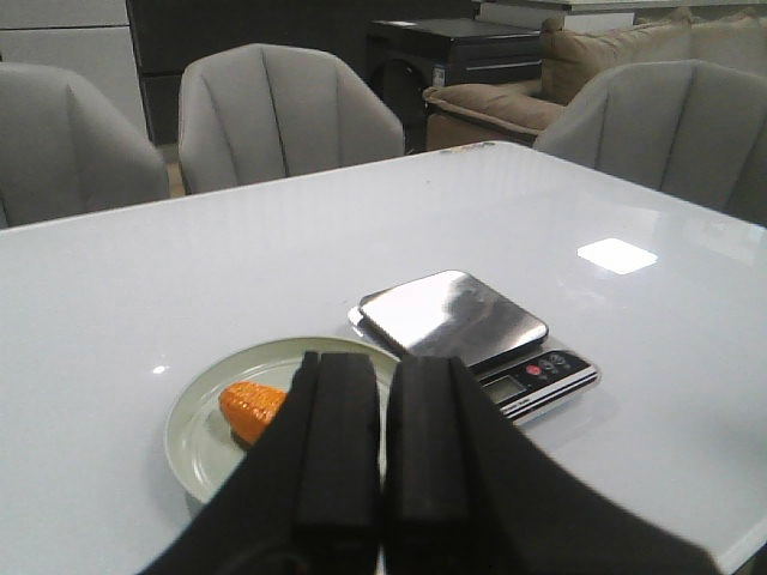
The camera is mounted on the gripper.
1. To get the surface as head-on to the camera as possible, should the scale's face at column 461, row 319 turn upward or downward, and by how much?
Turn it 57° down
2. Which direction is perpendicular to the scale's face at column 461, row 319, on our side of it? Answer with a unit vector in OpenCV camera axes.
[0.04, -0.86, -0.51]
